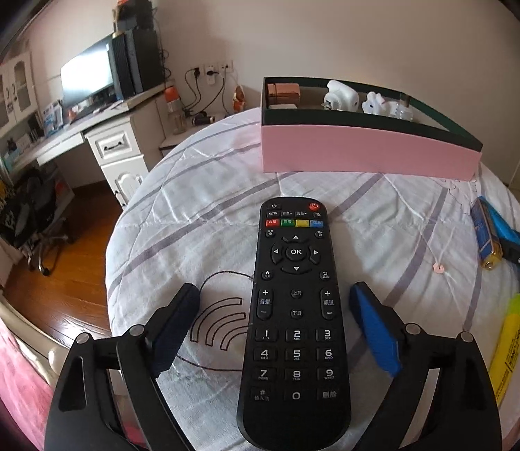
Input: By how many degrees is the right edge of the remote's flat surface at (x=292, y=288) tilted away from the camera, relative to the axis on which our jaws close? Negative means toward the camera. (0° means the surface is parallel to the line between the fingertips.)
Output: -2
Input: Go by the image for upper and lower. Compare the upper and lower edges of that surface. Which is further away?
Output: upper
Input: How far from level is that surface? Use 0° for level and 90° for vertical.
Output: 1°
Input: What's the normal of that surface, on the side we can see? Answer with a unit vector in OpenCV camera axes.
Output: (-0.07, -0.70, -0.71)
